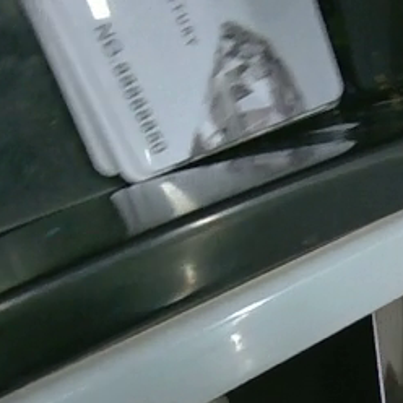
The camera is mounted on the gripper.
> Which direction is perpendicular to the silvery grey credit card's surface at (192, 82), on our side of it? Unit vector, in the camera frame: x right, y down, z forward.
(0.38, 0.00, -0.93)
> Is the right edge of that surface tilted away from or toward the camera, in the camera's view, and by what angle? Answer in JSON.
{"direction": "away", "degrees": 22}
